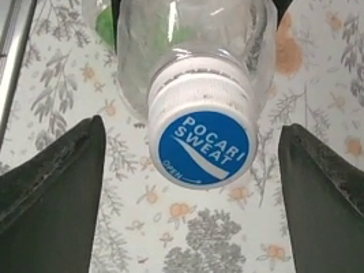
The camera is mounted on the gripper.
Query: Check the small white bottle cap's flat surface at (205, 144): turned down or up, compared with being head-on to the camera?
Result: Down
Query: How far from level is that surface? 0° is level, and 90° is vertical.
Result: 50 deg
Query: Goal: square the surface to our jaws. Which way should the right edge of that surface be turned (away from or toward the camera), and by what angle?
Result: Turn it toward the camera by 4 deg
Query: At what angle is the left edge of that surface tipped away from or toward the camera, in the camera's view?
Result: Toward the camera by 5 deg
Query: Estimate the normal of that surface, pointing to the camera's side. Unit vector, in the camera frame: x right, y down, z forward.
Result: (0.03, 0.59, -0.81)
